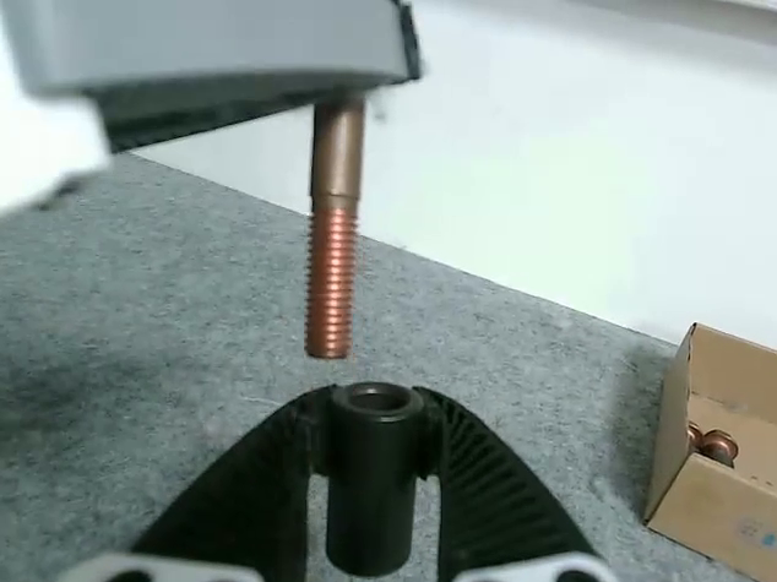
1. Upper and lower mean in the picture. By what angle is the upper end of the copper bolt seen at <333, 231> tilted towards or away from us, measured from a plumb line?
29 degrees away
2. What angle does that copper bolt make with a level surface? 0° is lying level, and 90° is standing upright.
61 degrees
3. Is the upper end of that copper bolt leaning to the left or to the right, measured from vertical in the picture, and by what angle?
3 degrees right
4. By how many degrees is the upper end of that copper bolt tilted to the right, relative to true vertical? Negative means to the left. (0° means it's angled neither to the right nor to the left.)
-4
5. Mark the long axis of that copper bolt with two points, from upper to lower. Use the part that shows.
<341, 96> and <325, 358>
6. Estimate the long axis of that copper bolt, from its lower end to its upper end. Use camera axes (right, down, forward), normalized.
x=0.06, y=-1.00, z=-0.02
